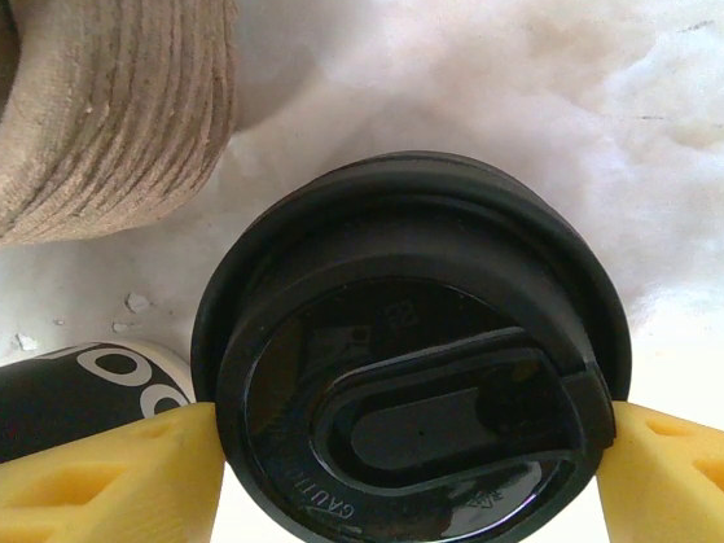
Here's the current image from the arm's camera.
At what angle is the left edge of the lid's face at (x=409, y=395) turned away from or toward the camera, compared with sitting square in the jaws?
3° away
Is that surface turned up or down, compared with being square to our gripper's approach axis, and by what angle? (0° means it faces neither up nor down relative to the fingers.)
9° up
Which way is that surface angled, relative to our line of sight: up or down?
Down
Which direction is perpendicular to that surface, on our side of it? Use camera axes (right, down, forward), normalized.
(-0.13, 0.35, -0.93)
